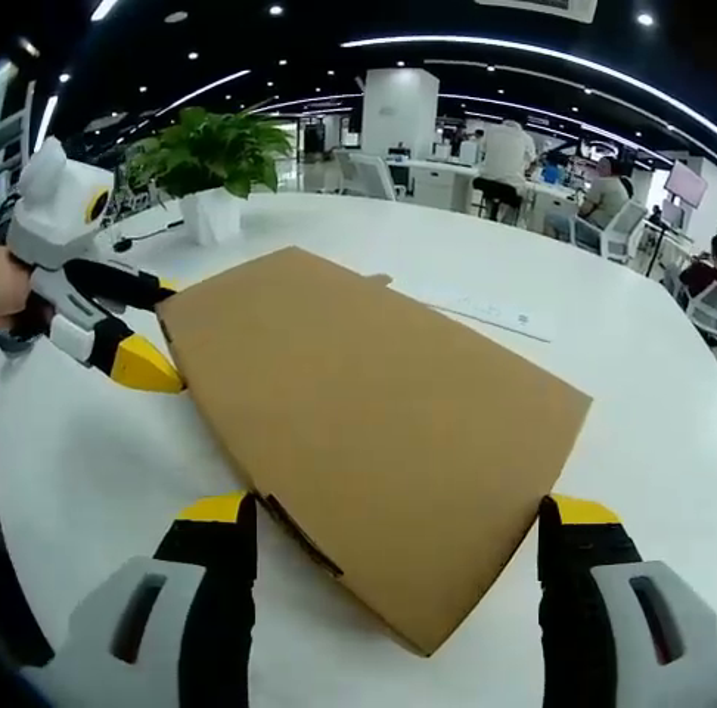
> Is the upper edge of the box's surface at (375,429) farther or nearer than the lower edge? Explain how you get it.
Normal (right, down, forward): x=-0.03, y=-0.77, z=-0.64
Result: farther
